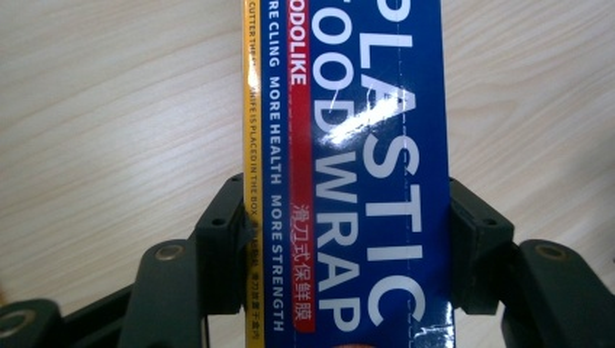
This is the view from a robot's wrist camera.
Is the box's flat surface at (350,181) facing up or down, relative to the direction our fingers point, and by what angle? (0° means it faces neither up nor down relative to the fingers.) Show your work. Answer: Normal (right, down, forward): x=0.06, y=-0.08, z=-1.00
Fingers: x=0.00, y=-0.30, z=0.95
Result: 22° up
